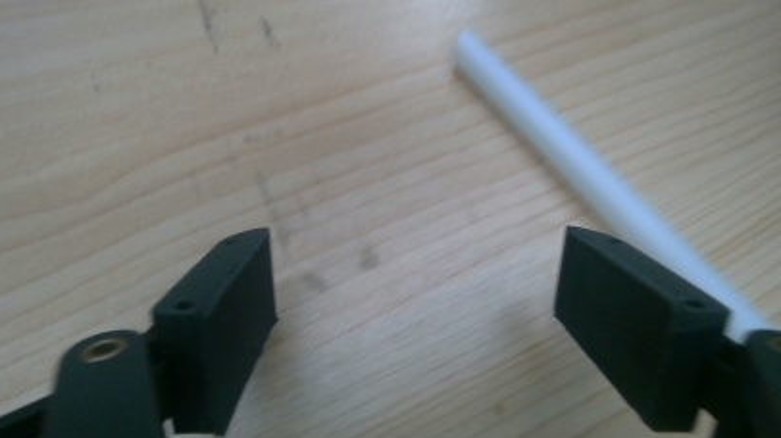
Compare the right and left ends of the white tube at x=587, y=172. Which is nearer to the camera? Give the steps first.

Ends: left x=451, y=44; right x=757, y=332
Axis, right to left (right, down, forward): [-0.59, -0.74, 0.32]
Result: right

